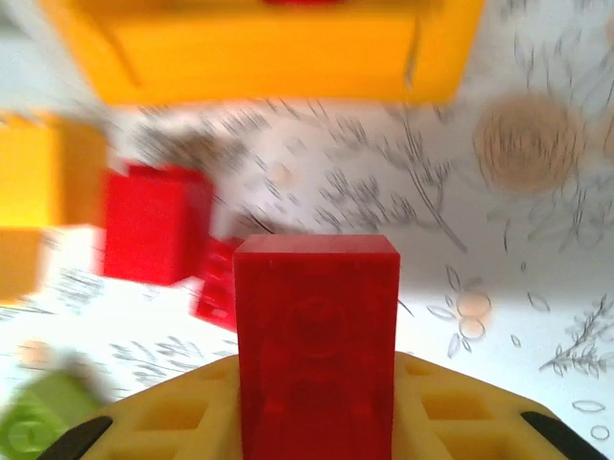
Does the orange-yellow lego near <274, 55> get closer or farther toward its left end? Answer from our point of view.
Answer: Farther.
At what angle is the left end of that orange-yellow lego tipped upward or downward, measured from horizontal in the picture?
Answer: Downward by 1°.
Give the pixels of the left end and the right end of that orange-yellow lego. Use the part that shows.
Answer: <56, 59> and <475, 53>
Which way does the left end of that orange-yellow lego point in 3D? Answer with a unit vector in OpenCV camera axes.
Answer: x=-0.99, y=-0.04, z=0.11
